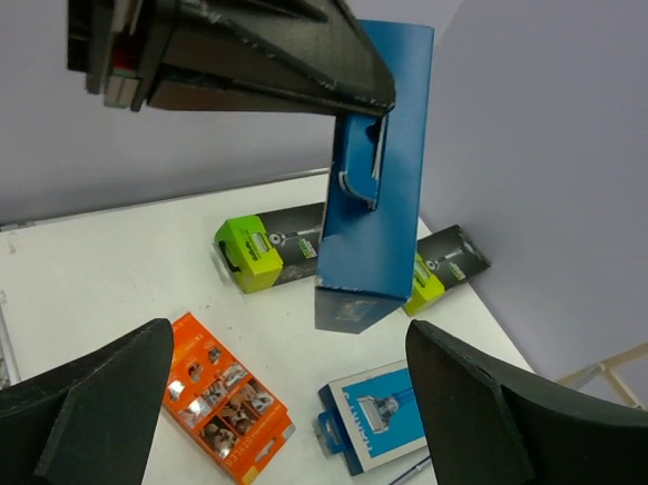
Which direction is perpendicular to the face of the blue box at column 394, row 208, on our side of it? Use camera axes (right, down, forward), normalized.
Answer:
(0.03, -0.27, -0.96)
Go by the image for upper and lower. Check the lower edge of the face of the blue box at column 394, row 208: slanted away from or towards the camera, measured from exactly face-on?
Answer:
Towards
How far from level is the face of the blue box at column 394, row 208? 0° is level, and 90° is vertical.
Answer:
31°
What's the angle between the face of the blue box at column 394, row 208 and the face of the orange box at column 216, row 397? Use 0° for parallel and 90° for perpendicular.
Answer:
30°
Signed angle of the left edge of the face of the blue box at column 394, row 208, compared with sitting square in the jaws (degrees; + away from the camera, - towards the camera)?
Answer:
3
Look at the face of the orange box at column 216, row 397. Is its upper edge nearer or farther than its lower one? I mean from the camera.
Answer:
Farther
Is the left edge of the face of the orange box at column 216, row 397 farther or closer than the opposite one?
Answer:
Closer
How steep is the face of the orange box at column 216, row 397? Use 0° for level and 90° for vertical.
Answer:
1°
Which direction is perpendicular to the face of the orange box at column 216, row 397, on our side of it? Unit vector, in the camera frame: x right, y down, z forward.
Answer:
(0.38, -0.57, -0.73)
